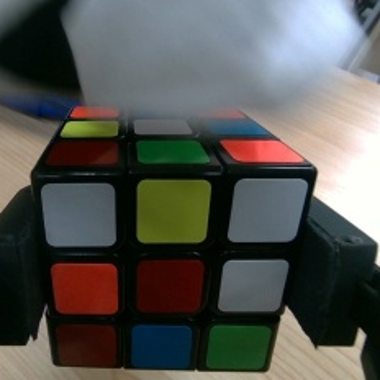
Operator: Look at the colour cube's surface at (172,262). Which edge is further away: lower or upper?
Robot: The lower edge
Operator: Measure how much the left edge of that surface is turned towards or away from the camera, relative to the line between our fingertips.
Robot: Towards the camera by 1°
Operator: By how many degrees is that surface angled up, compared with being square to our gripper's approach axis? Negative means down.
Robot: -3
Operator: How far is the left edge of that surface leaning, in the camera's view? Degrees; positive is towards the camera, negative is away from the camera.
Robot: 9
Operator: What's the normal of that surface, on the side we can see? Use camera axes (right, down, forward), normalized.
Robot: (0.17, 0.37, -0.91)
